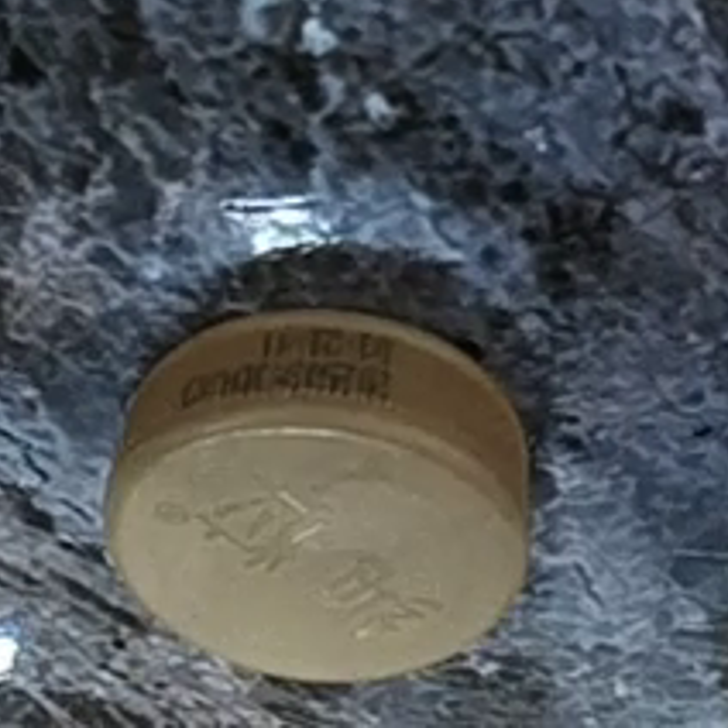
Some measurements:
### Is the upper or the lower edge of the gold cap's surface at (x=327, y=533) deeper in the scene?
the lower edge

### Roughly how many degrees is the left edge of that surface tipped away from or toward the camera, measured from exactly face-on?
6 deg away from the camera

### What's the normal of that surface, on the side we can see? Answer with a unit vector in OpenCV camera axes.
(-0.04, 0.59, -0.80)

